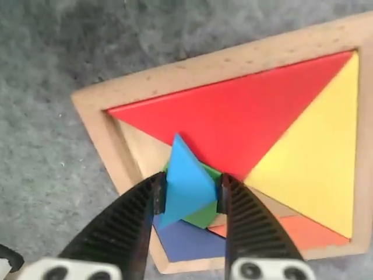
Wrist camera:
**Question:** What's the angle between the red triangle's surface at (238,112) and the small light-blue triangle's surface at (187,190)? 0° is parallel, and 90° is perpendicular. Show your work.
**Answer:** Normal (right, down, forward): (-0.07, 0.48, -0.87)
Other normal: (-0.19, 0.36, -0.92)
Result: 10 degrees.

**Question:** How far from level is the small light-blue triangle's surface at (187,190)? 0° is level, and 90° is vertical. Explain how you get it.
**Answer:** Normal (right, down, forward): (-0.19, 0.36, -0.92)
Up: (-0.06, 0.49, -0.87)
Result: 11 degrees.

